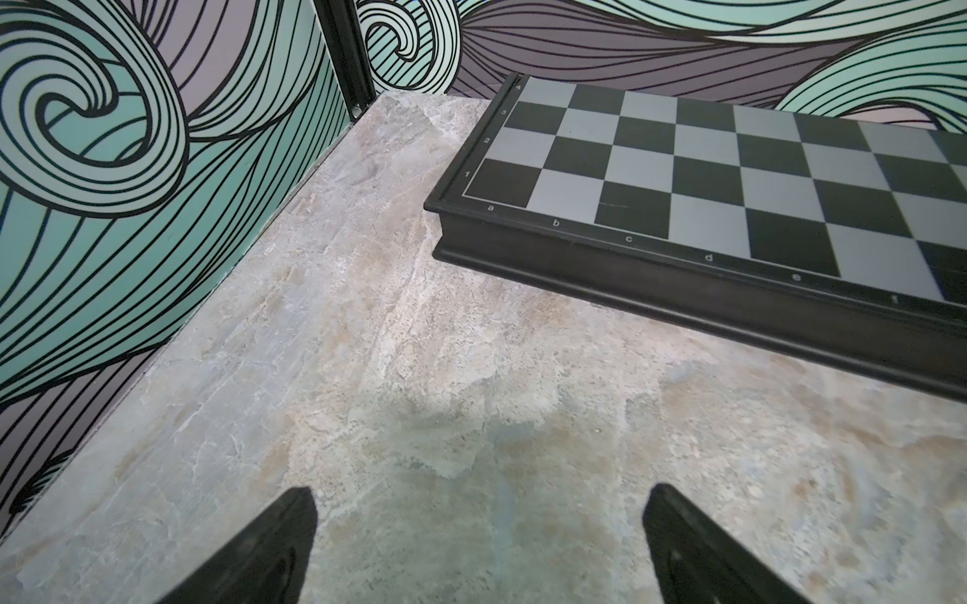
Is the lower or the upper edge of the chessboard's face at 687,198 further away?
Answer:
Upper.
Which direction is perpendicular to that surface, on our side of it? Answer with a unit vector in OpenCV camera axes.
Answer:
x=-0.03, y=-0.59, z=-0.80
